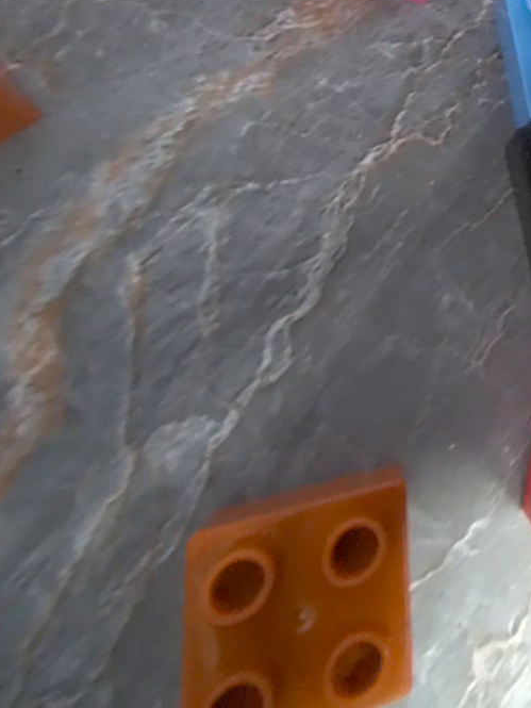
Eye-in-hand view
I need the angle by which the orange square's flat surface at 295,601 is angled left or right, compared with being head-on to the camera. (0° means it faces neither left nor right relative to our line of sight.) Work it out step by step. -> Normal (right, down, forward): [-0.15, -0.08, -0.99]
Result: 5° left
